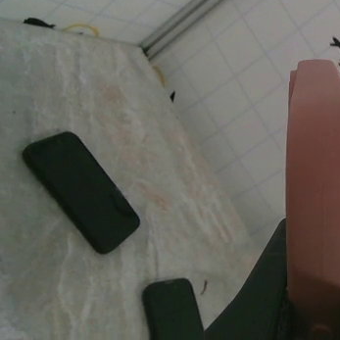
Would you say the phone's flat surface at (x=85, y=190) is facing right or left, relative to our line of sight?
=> Right.
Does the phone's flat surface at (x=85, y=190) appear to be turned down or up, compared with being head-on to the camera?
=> Up.
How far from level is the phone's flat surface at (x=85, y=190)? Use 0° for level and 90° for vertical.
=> 2°.
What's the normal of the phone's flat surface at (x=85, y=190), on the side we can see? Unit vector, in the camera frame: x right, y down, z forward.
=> x=0.66, y=-0.47, z=-0.59
